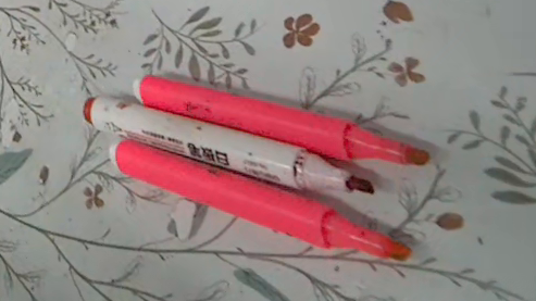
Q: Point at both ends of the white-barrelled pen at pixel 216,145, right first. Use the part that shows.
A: 373,189 and 84,108
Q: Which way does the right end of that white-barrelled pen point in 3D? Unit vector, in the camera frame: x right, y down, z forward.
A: x=0.89, y=0.16, z=-0.43
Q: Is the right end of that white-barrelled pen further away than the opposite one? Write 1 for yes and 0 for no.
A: 0
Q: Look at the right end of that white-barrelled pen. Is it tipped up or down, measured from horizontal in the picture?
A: Down
